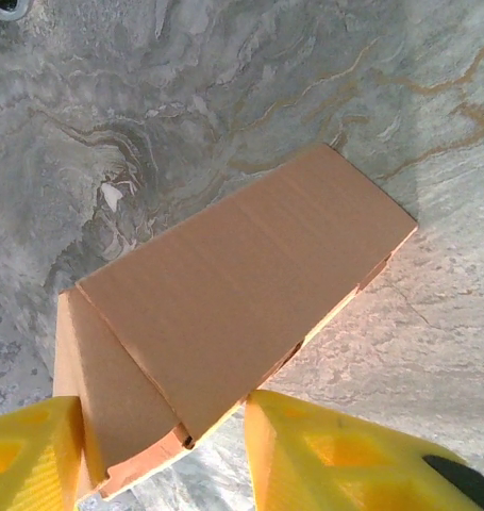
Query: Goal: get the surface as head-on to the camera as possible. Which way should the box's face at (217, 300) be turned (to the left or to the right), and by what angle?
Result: turn it 19° to the left
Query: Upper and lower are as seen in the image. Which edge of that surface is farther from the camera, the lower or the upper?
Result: the upper edge
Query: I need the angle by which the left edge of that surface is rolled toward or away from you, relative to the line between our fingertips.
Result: 11° toward me
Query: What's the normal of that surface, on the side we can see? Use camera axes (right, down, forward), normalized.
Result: (0.33, -0.54, -0.77)
